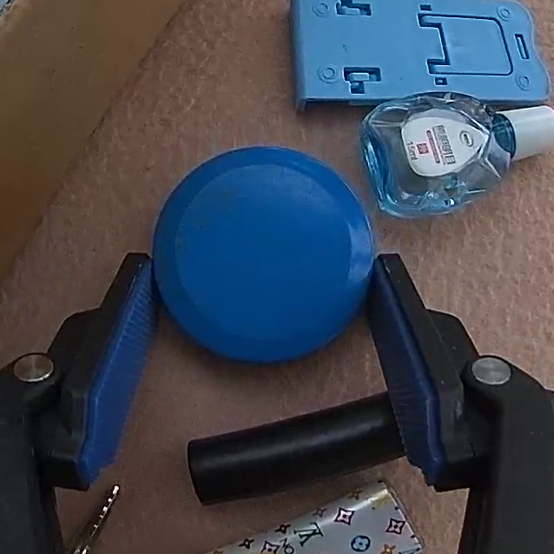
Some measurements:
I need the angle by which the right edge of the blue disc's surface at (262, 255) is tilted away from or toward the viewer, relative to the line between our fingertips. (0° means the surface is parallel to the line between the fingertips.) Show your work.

Normal (right, down, forward): x=0.01, y=0.01, z=-1.00
Line between the fingertips: x=1.00, y=0.00, z=0.03
Result: toward by 1°

